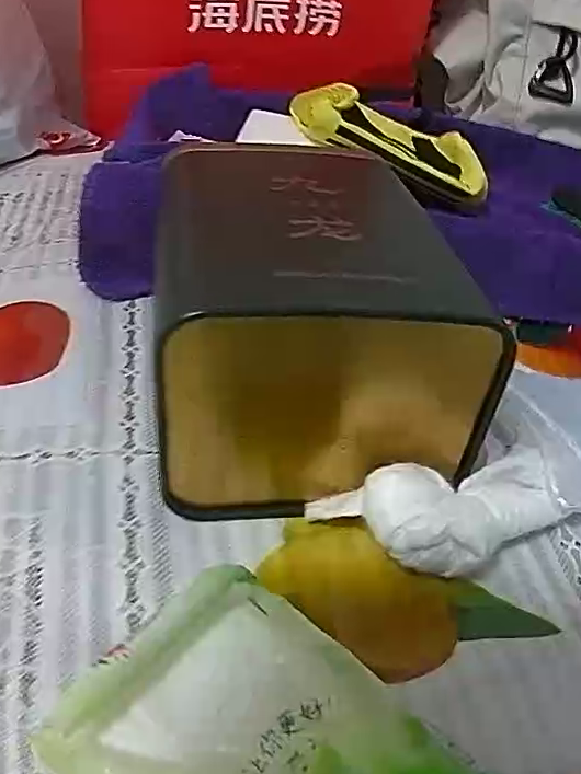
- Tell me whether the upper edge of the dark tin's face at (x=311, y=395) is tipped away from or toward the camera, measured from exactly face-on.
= toward
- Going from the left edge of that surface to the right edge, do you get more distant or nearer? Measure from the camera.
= more distant
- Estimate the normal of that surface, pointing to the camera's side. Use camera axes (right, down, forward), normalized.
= (0.14, 0.61, -0.78)
